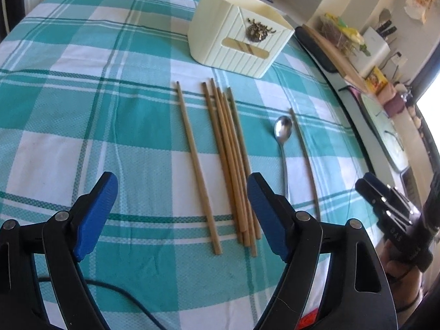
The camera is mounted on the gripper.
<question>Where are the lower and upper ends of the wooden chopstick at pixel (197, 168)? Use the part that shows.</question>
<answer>(218, 254) and (176, 81)</answer>
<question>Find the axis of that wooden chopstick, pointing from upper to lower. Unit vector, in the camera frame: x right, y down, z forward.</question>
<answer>x=0.27, y=0.91, z=-0.32</answer>
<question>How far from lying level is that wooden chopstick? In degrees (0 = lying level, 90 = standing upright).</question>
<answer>0°</answer>
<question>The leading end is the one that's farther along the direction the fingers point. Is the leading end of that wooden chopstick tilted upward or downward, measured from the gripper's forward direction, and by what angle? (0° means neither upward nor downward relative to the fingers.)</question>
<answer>41° up</answer>
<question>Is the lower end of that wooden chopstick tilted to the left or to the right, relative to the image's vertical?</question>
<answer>right</answer>
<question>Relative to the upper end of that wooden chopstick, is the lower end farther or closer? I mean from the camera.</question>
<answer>closer</answer>
